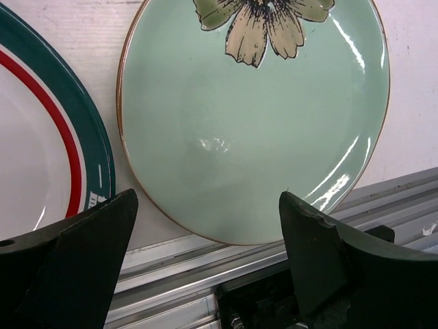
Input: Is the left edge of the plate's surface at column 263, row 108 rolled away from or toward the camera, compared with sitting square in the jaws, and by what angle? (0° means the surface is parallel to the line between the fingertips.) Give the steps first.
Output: Normal (right, down, forward): [0.35, 0.25, -0.90]
Line between the fingertips: [1.00, 0.01, 0.00]
Result: toward by 21°
